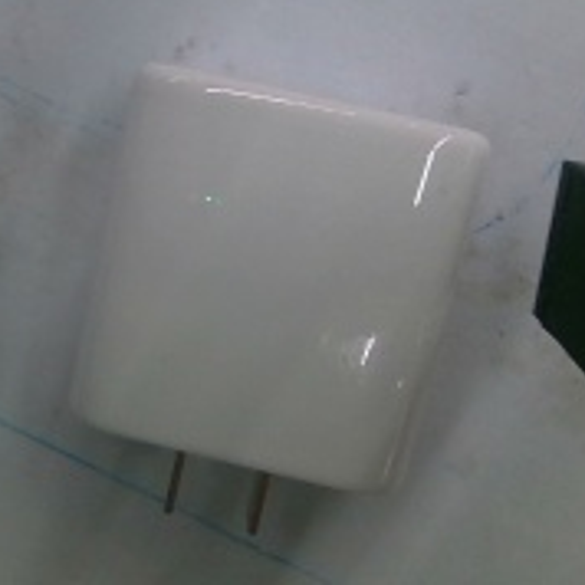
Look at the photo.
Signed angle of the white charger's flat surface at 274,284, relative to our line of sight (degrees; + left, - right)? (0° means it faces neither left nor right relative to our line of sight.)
-3
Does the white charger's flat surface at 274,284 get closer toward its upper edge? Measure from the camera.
yep
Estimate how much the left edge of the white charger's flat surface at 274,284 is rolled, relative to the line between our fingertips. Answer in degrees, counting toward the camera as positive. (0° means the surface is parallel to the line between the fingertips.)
-4
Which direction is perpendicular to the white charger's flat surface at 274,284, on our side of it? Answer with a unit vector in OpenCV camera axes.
[0.07, 0.23, -0.97]
